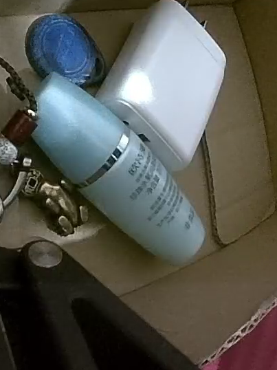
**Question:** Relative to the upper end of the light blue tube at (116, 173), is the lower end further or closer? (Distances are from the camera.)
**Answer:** Further.

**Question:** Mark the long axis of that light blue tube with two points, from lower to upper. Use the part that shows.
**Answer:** (189, 260) and (36, 88)

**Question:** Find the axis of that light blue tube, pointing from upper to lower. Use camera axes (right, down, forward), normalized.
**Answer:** [0.62, 0.66, 0.42]

